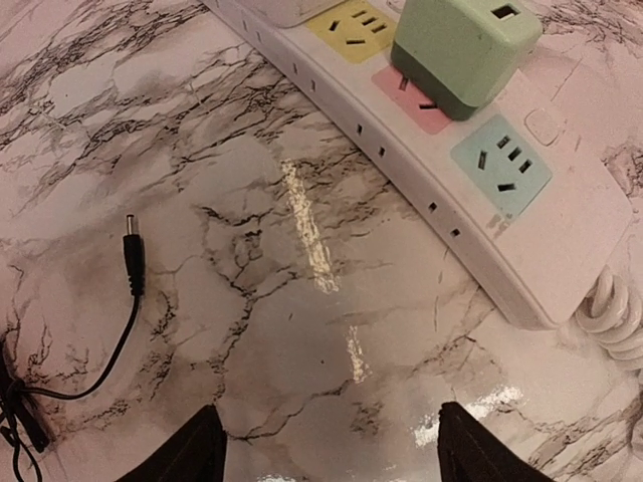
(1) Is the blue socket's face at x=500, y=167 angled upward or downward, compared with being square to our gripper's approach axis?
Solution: Up
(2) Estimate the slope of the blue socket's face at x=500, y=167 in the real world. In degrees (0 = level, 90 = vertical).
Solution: 0 degrees
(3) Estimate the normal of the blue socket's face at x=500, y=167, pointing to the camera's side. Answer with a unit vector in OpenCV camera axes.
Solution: [-0.02, -0.21, -0.98]
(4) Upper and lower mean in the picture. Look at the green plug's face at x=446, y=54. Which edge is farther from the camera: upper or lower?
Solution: Lower
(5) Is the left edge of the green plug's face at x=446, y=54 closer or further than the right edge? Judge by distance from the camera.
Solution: Further
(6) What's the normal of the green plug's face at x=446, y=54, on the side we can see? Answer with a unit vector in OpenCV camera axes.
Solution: [-0.77, 0.61, -0.15]
